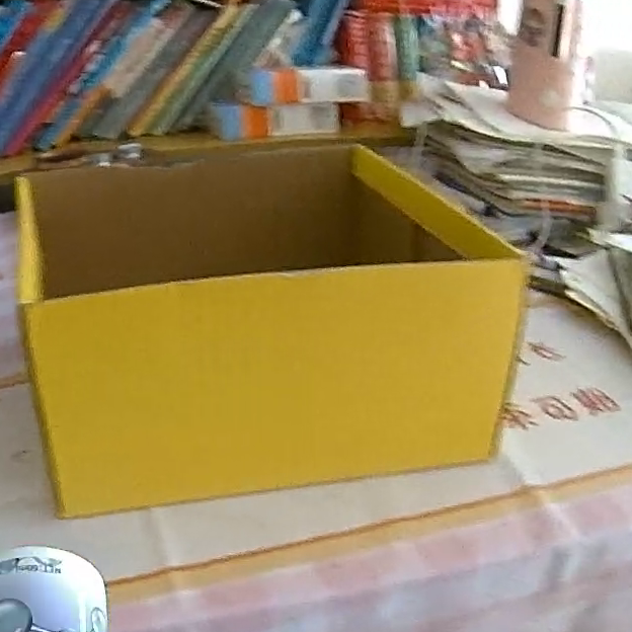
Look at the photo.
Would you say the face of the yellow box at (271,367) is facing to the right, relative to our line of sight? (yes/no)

Yes.

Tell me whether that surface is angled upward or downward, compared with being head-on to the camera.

Downward.

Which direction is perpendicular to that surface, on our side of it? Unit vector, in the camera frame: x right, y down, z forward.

x=0.33, y=0.44, z=-0.84

